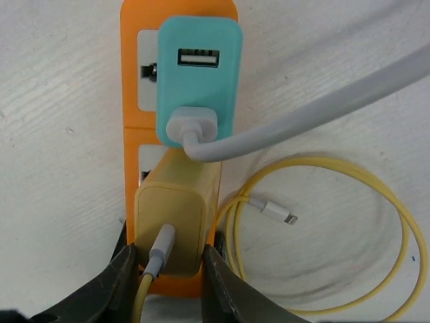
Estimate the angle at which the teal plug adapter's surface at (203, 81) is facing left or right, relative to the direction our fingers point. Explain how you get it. Normal (right, down, forward): [0.00, 0.28, -0.96]
Fingers: [-0.08, -0.66, 0.74]
Result: 7 degrees left
